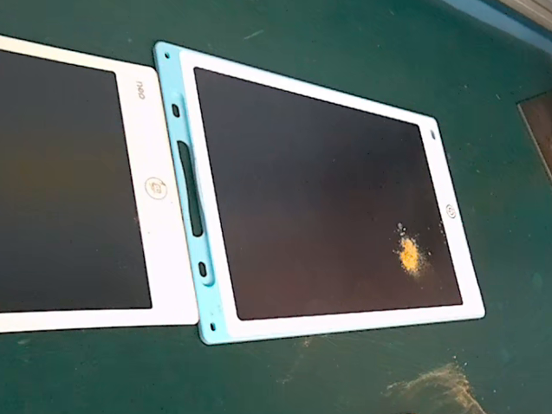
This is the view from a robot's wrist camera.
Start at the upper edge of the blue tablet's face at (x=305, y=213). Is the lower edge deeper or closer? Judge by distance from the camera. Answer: Closer.
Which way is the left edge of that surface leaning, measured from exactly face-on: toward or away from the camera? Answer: Toward.
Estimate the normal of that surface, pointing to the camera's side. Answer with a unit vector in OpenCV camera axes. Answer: x=0.54, y=-0.36, z=-0.76
